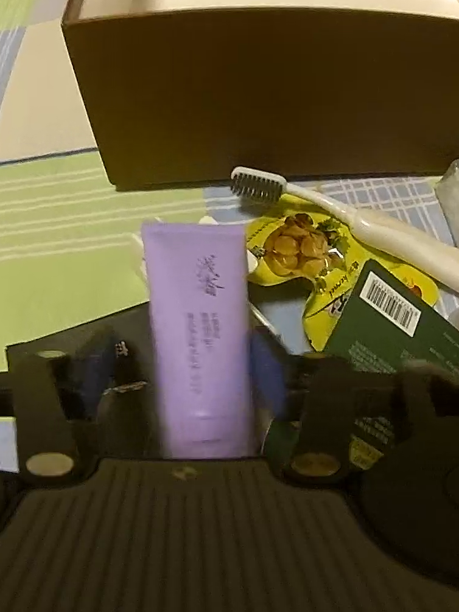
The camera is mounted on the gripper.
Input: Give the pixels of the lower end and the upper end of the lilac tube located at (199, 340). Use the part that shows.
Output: (210, 461) and (188, 217)
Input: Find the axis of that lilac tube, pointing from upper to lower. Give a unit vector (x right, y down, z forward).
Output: (0.11, 0.96, -0.25)
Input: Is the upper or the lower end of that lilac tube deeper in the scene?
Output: The upper end
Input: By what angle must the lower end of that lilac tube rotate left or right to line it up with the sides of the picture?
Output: Turn it 5° left
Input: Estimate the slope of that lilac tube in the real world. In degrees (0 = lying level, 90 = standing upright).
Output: 5°
